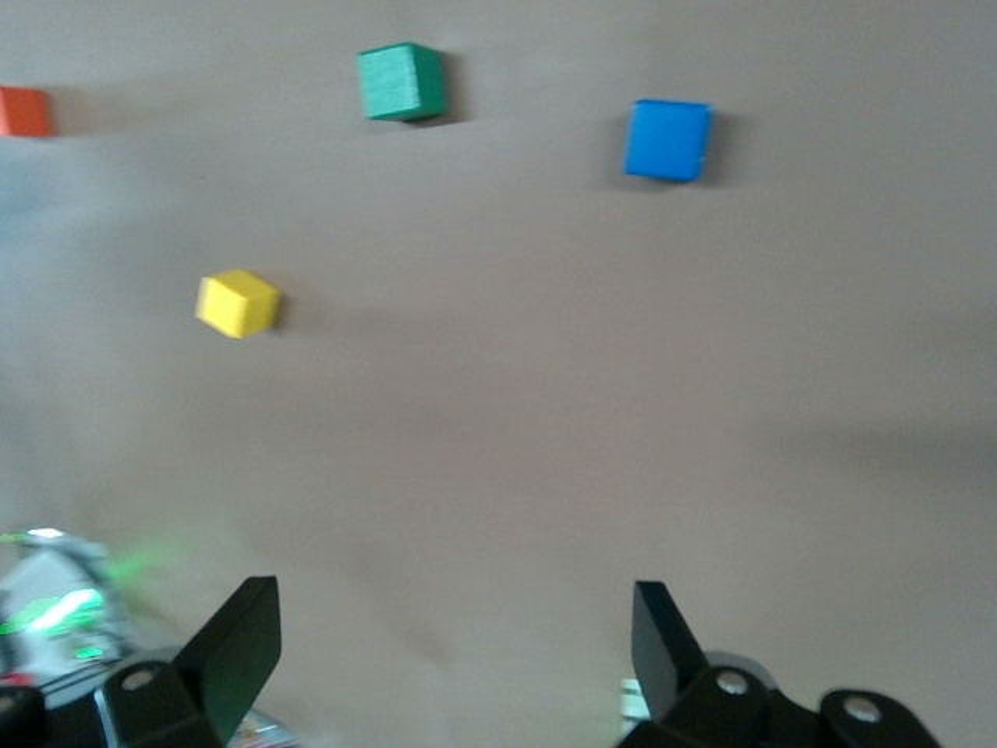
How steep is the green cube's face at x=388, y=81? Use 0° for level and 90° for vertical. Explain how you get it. Normal (right, down, forward): (-0.42, 0.32, -0.85)
Up: (-0.37, 0.31, -0.88)
Result: 3°
